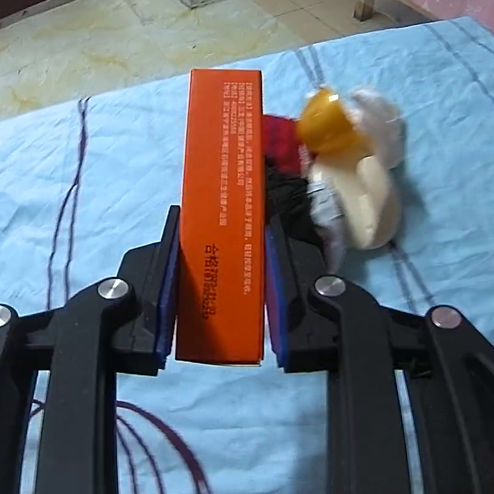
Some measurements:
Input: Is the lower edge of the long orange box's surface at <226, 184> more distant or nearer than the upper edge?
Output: nearer
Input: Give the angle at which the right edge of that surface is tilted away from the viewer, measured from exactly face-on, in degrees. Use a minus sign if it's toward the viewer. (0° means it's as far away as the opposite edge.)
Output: 3
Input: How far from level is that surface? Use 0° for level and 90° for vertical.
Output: 17°
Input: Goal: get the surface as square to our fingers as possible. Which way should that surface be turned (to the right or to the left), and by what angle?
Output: turn it left by 1°
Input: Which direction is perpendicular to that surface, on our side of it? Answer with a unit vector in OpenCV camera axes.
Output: x=0.09, y=-0.19, z=-0.98
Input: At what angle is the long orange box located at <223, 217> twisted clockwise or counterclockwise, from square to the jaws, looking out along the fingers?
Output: CW by 3°
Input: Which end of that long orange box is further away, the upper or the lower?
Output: upper
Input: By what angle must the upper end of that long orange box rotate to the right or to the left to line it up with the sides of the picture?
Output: turn it left by 2°
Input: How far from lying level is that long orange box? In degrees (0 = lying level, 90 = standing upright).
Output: 17°
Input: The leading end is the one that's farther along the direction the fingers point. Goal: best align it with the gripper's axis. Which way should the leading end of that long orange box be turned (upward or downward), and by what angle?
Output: turn it down by 46°
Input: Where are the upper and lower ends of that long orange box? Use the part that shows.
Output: <228, 70> and <217, 363>
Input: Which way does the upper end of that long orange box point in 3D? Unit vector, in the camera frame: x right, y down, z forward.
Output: x=0.01, y=-0.99, z=0.17
